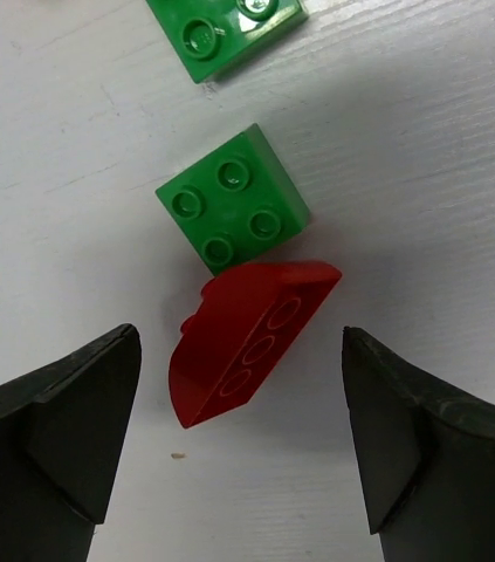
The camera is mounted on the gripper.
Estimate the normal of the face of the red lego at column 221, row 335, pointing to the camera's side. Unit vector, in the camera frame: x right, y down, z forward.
(-0.56, 0.12, -0.82)
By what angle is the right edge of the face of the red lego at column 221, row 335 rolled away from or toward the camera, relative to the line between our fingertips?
toward the camera by 32 degrees
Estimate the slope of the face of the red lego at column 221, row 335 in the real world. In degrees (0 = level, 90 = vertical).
28 degrees
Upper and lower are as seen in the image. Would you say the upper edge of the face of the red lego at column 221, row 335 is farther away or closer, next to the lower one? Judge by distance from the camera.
closer
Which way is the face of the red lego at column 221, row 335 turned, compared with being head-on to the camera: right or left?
left
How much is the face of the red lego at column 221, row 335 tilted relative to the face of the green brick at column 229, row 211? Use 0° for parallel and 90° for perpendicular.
29 degrees
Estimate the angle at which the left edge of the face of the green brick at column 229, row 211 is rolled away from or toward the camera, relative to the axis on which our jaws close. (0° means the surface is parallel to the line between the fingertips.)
away from the camera by 8 degrees
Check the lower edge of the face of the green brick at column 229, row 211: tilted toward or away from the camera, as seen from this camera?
away from the camera
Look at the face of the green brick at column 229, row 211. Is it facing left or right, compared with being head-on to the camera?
left
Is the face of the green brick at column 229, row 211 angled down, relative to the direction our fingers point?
no
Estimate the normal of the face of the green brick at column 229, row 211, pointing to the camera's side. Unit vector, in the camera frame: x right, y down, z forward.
(-0.17, 0.41, -0.90)
